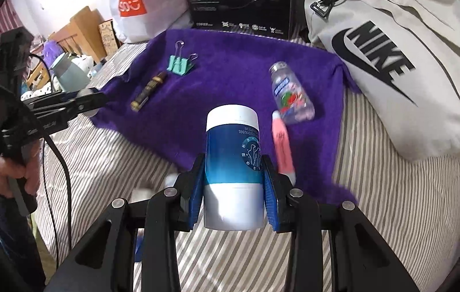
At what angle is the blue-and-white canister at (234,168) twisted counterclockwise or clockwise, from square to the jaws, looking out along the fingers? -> clockwise by 1°
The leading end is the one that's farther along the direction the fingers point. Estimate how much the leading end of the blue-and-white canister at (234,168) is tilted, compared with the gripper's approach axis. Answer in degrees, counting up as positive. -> 49
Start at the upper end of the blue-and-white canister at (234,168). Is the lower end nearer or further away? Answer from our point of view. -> nearer
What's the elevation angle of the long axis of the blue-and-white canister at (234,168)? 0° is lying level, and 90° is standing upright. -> 7°
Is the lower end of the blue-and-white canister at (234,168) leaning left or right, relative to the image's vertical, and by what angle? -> left by 1°
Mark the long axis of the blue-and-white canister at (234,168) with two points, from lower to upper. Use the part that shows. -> (233,230) and (235,104)
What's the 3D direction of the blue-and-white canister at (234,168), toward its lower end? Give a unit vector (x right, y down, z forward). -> x=-0.03, y=0.96, z=-0.28
